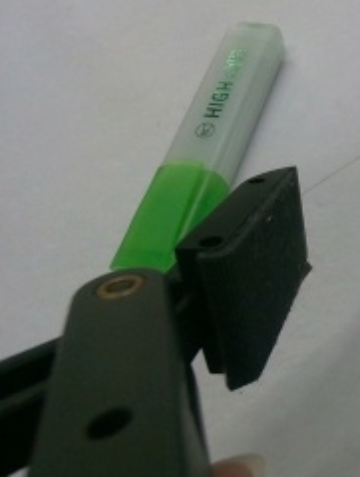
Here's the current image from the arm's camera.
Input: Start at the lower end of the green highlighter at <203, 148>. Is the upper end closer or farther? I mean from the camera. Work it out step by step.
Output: Ends: upper <273, 25>; lower <132, 276>
Axis, lower to upper (right, down, forward): (0.39, -0.85, 0.34)
Result: Farther.
